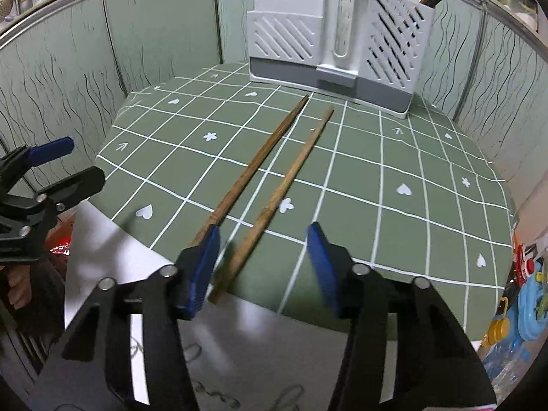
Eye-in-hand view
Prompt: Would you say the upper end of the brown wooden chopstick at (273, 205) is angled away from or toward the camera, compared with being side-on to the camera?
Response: away

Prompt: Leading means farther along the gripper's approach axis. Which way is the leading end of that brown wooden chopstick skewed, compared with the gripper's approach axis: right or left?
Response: right

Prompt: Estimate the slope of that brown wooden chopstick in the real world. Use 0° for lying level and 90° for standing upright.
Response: 0°

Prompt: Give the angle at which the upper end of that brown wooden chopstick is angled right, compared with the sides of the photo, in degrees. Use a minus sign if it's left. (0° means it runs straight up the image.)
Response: 32

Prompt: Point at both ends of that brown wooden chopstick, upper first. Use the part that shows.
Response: (332, 106) and (209, 301)

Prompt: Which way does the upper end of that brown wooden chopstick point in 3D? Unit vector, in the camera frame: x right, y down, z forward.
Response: (0.45, -0.73, 0.51)

